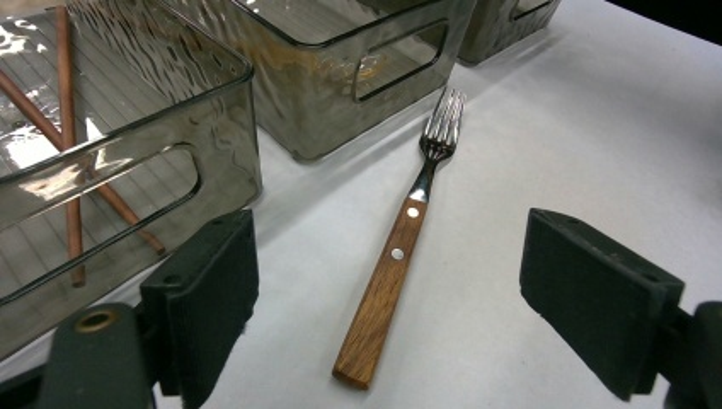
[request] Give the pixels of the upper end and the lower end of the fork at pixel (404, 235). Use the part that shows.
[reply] (459, 91) and (347, 383)
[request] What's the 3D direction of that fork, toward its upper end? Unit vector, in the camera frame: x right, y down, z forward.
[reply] x=0.36, y=-0.68, z=0.64
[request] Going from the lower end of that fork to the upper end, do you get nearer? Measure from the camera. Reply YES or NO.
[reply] NO
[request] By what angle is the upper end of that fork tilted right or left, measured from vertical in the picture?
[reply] 21° right
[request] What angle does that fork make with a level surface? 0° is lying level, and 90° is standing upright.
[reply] 3°
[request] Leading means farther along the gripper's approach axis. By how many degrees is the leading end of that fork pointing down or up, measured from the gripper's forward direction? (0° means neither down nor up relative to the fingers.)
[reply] 29° up
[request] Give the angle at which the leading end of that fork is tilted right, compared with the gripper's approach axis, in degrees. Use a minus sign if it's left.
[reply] 23
